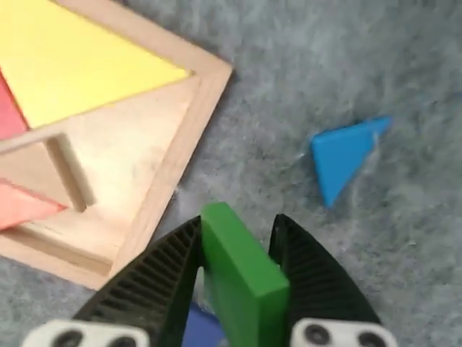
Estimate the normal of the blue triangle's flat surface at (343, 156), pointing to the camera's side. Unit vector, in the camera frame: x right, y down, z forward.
x=0.04, y=0.35, z=-0.94
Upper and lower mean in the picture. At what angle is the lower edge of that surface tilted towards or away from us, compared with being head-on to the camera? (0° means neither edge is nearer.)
Away by 19°
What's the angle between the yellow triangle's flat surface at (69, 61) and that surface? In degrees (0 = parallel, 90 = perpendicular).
4°
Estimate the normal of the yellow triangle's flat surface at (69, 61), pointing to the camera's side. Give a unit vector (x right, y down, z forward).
x=0.06, y=0.28, z=-0.96
